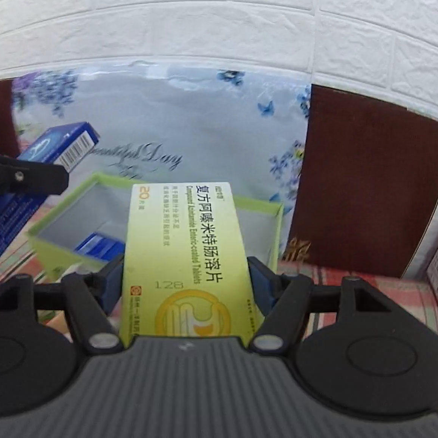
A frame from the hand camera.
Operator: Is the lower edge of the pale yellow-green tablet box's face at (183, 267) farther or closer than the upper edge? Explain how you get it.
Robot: Normal (right, down, forward): [0.07, -0.65, -0.76]
Result: closer
